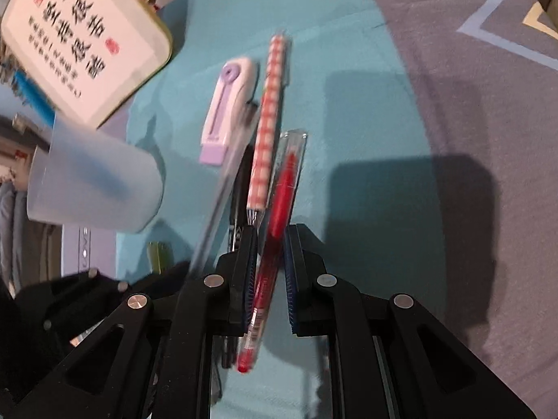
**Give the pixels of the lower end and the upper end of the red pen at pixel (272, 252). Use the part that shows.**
(245, 373) and (295, 129)

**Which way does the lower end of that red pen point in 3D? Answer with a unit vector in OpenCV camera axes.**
[-0.19, 0.98, -0.02]

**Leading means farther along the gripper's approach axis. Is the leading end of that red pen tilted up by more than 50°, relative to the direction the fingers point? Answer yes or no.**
yes

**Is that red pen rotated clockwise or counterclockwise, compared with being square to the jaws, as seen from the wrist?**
clockwise

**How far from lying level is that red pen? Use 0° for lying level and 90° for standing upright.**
1°

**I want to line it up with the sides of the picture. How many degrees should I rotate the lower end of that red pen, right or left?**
turn it 12° right

